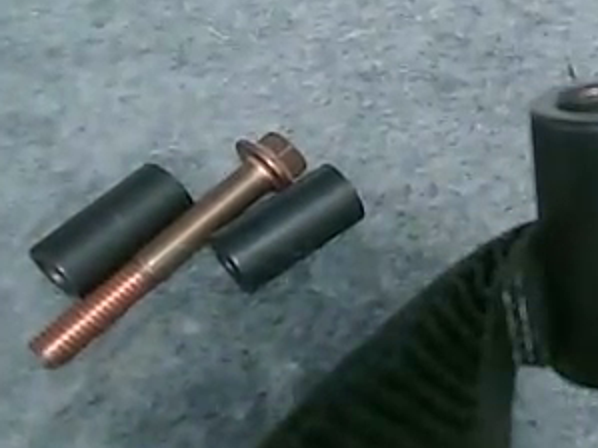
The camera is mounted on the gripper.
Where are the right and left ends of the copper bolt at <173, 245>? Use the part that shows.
<291, 143> and <41, 361>
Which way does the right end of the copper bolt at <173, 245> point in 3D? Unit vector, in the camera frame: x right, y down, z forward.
x=0.69, y=-0.69, z=0.21
